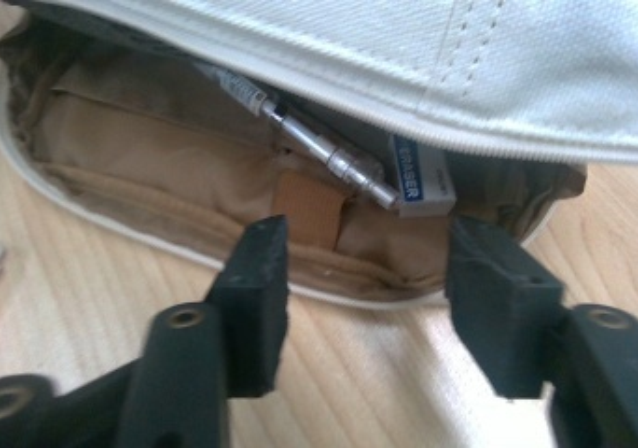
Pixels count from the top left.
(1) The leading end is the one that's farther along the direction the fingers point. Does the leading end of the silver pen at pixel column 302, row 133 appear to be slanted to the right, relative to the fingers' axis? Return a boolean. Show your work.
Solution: Ends: left column 198, row 58; right column 396, row 201
Axis, right to left (right, down, forward): x=-0.74, y=-0.59, z=0.32
Fingers: x=0.03, y=-0.31, z=0.95
Result: false
